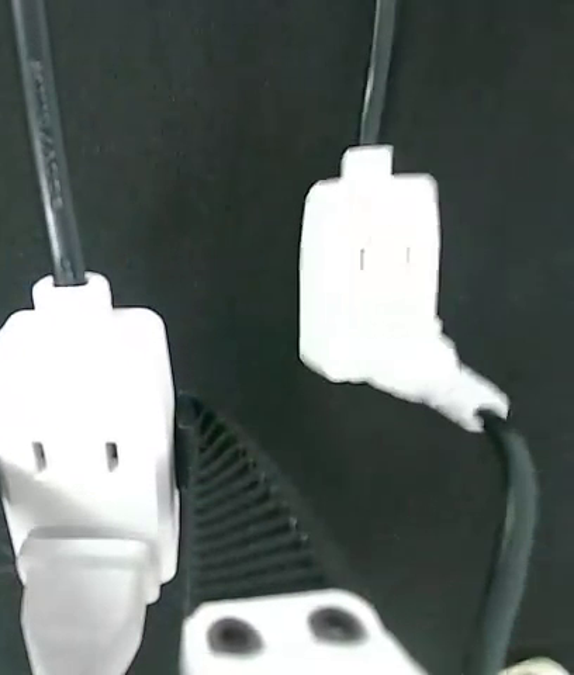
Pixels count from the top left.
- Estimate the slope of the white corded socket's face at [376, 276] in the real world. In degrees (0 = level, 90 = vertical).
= 9°
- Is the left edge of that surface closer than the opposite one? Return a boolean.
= True
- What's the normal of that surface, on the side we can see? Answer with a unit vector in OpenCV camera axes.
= x=0.24, y=0.11, z=-0.96
